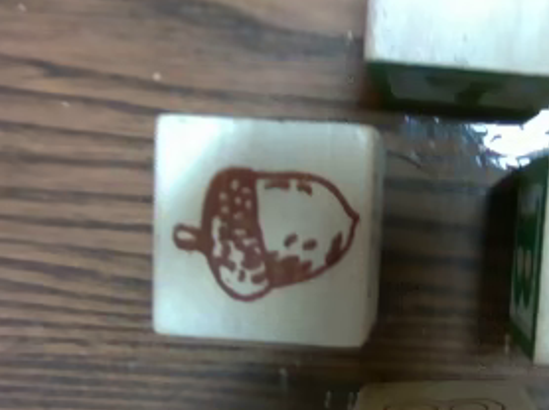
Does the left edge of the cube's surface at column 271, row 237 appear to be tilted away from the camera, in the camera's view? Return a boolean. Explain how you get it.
Normal (right, down, forward): x=-0.22, y=0.00, z=-0.98
Result: True

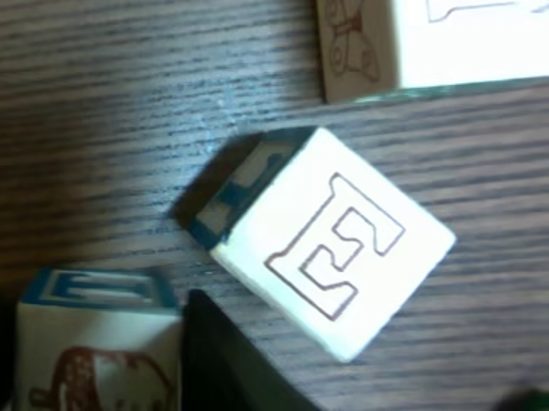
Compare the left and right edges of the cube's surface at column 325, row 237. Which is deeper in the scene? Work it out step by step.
Normal (right, down, forward): x=0.30, y=0.11, z=-0.95
Result: Right.

